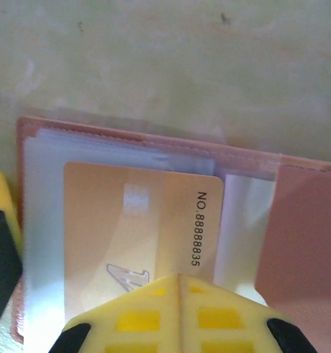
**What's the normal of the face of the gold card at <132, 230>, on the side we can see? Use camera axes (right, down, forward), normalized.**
x=-0.33, y=0.15, z=-0.93

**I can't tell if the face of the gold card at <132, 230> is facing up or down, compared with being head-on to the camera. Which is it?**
Down.

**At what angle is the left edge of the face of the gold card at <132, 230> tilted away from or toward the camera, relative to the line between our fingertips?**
17° away from the camera.

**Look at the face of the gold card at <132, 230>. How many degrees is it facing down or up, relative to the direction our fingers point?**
16° up.

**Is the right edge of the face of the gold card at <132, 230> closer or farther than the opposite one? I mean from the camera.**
Closer.

